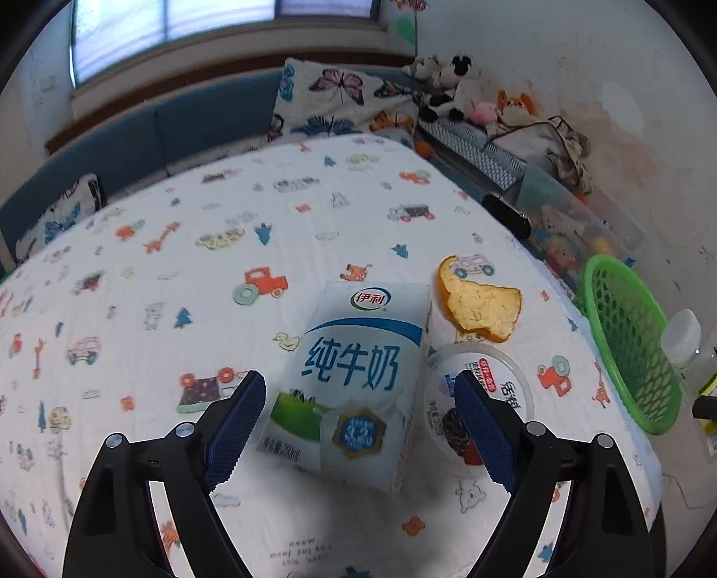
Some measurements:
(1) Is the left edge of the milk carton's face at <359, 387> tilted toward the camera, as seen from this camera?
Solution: no
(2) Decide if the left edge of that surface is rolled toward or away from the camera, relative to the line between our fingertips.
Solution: away from the camera
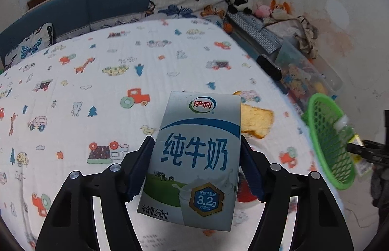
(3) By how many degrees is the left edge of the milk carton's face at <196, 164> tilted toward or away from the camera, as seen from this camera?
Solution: away from the camera by 4 deg
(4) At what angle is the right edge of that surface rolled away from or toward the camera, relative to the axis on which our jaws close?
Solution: toward the camera by 5 deg
